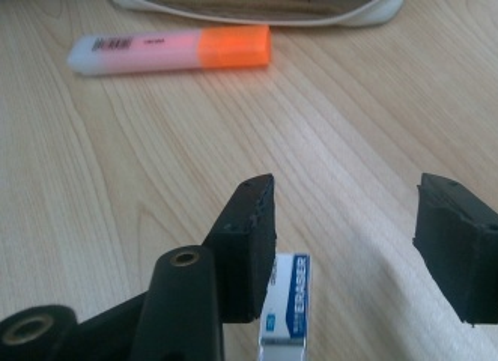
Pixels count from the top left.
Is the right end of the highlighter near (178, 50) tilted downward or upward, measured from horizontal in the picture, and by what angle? Up by 4 degrees
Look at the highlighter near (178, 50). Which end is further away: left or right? Left
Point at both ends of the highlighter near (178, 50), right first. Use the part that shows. (270, 44) and (66, 58)
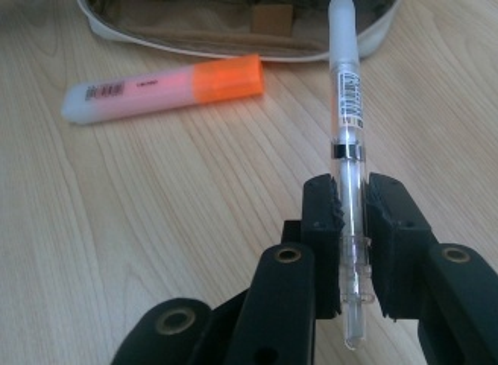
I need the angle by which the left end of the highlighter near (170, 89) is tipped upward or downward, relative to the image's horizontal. Down by 11 degrees
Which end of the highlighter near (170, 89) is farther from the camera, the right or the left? Left
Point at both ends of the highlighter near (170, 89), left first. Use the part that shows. (60, 110) and (262, 71)
